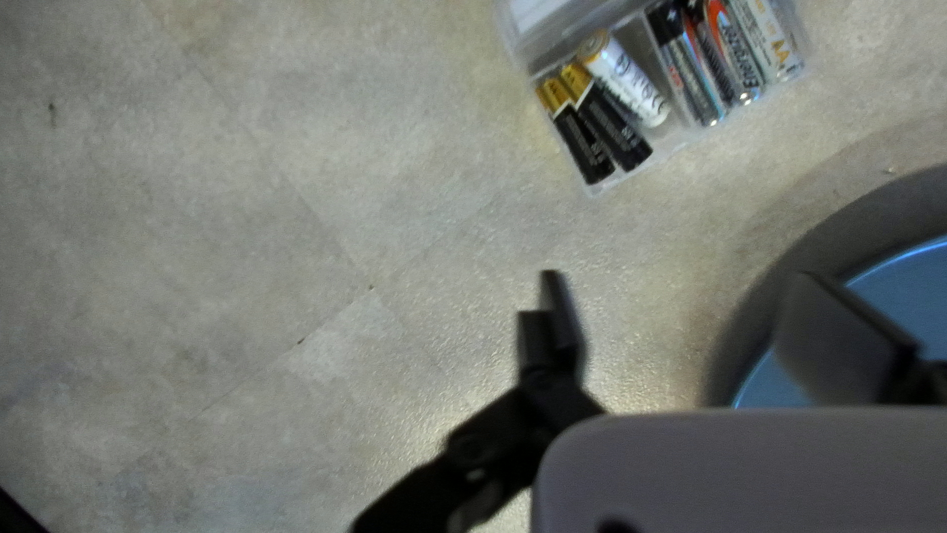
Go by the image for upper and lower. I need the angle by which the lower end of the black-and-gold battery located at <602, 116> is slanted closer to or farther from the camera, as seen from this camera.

4° farther

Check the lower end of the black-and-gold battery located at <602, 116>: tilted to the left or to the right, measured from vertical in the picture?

right

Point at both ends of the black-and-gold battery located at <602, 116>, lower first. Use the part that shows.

<639, 164> and <565, 66>

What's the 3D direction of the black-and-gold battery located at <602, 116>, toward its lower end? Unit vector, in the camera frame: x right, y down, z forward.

x=0.64, y=0.76, z=0.13

